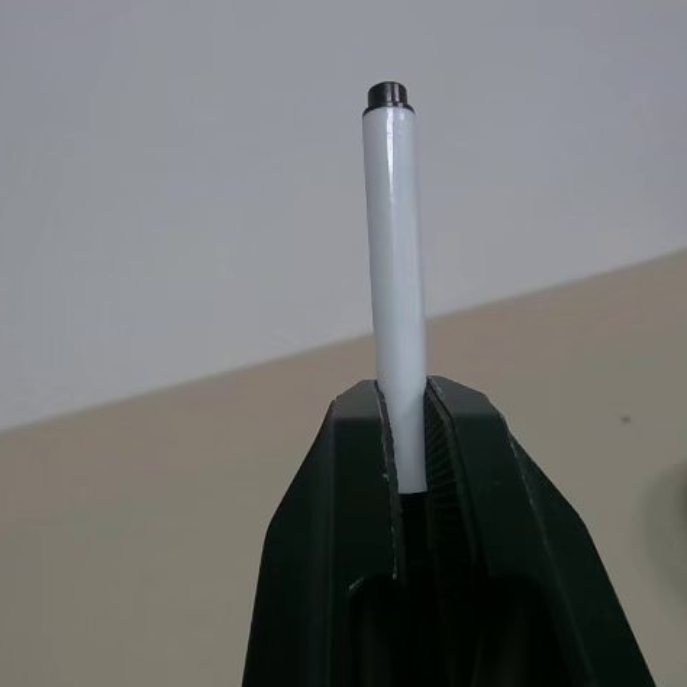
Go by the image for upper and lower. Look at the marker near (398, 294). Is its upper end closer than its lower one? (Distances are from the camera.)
no
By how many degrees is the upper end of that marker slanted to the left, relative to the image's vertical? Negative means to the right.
3
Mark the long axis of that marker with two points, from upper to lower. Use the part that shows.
(385, 83) and (409, 493)
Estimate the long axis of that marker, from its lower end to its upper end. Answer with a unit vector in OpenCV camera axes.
[-0.05, -0.99, 0.11]
